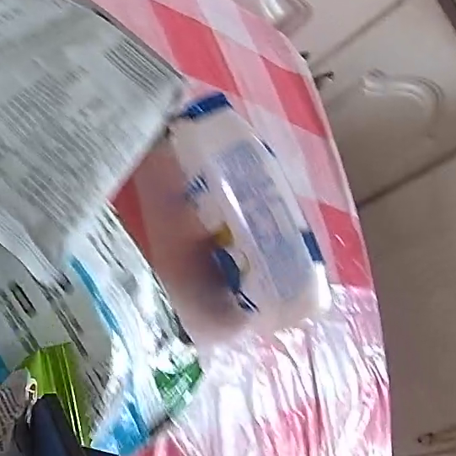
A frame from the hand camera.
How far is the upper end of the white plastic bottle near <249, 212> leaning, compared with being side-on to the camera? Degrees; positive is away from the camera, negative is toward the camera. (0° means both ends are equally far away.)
4
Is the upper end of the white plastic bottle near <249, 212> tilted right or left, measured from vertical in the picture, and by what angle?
25° left.
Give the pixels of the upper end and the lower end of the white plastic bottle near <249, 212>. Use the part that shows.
<191, 104> and <296, 325>
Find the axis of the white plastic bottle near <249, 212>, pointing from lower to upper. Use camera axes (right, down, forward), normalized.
[-0.44, -0.90, 0.05]
